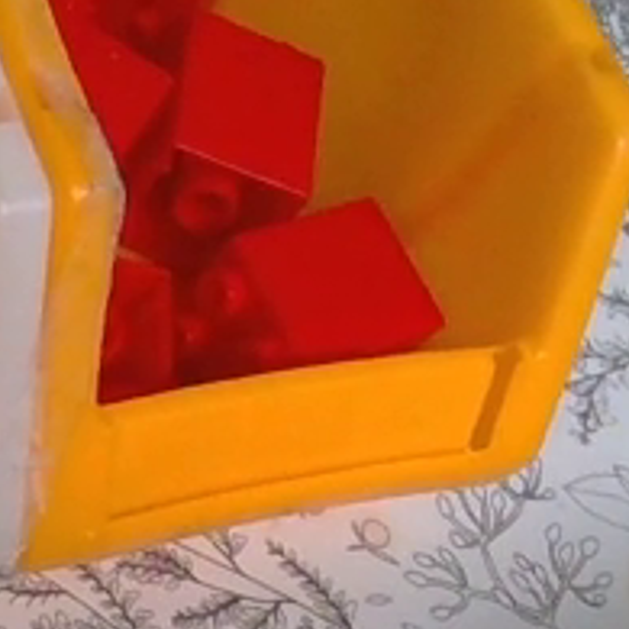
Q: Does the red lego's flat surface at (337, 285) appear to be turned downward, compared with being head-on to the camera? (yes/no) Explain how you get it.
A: Normal (right, down, forward): (0.51, -0.51, -0.70)
Result: no
